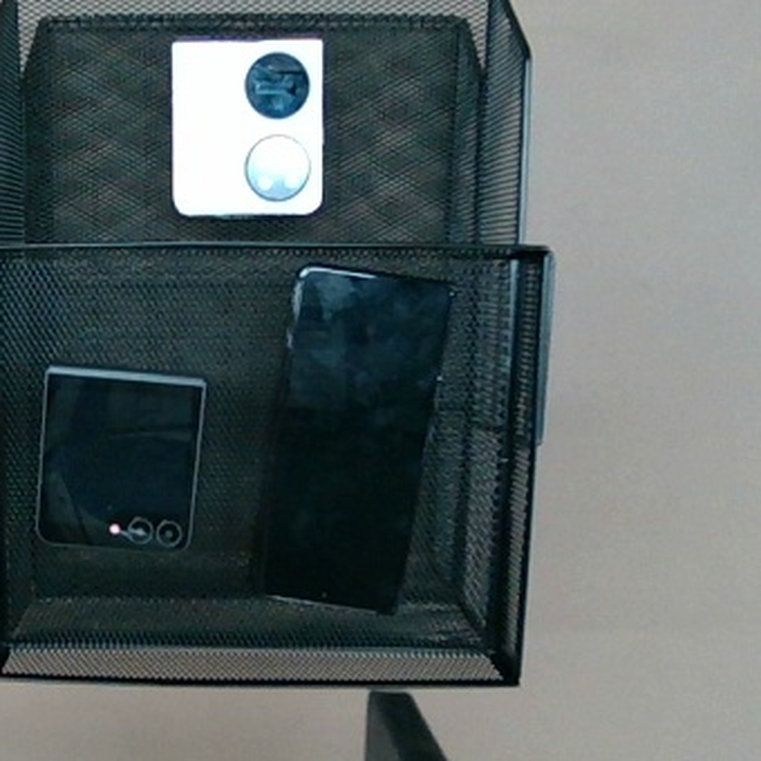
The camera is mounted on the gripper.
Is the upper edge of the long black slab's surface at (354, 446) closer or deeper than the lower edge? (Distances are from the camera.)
closer

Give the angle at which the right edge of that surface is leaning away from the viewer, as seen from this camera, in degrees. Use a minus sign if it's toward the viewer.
6

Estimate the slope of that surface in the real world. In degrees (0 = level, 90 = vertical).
5°

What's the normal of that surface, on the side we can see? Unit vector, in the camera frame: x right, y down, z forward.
(0.13, 0.17, -0.98)

